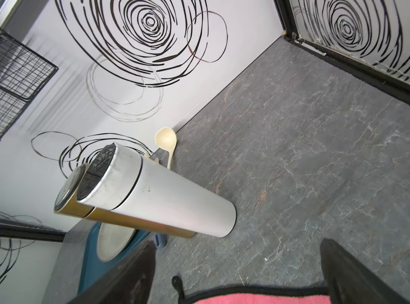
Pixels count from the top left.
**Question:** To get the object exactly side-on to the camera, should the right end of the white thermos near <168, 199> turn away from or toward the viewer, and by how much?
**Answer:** turn it toward the viewer by 40 degrees

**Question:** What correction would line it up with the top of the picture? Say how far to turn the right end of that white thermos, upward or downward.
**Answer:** turn it up by 21 degrees

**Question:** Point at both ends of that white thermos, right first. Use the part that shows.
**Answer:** <234, 224> and <87, 168>

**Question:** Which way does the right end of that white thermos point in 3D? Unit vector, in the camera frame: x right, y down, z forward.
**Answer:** [0.65, 0.47, 0.60]

